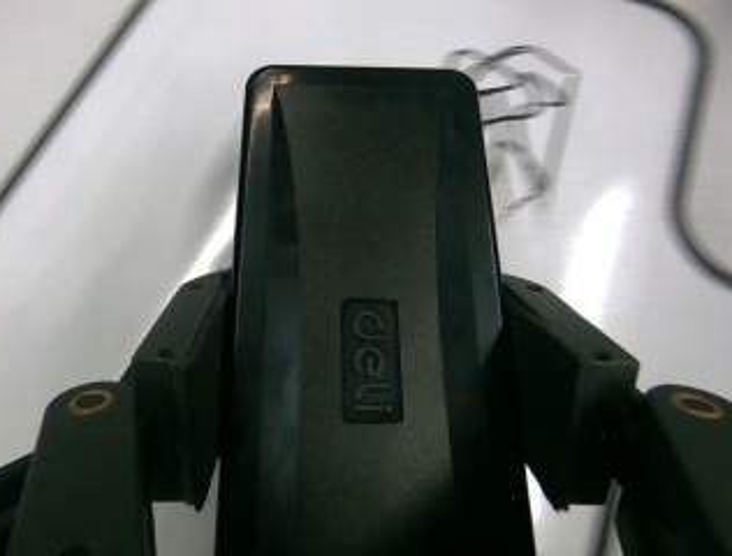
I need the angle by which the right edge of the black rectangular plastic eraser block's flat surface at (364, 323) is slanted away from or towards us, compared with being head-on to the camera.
away from us by 7°

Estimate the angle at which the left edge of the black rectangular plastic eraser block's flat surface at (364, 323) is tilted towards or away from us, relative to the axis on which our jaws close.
towards us by 2°

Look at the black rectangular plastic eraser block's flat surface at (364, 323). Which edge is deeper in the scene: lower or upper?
the upper edge

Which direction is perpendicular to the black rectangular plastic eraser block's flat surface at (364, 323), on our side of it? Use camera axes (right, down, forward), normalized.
x=0.13, y=-0.34, z=-0.93

